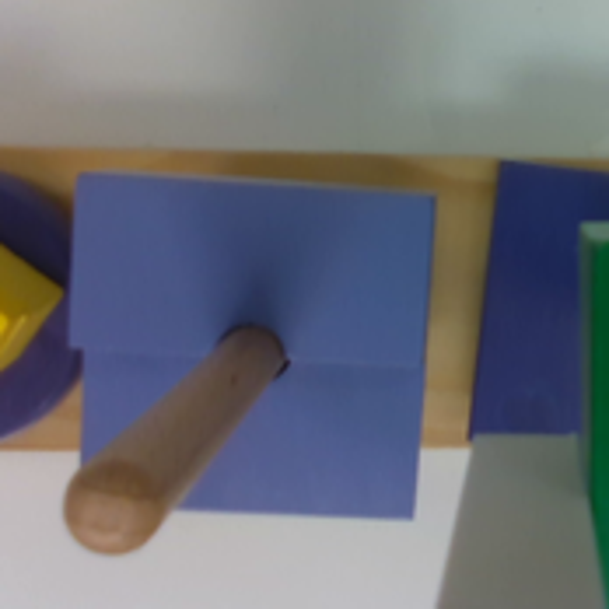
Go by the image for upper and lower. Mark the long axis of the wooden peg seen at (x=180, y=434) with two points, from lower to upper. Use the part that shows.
(x=81, y=543) and (x=271, y=334)

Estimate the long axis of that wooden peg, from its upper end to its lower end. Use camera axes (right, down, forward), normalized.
(-0.17, 0.20, -0.96)

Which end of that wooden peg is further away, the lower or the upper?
upper

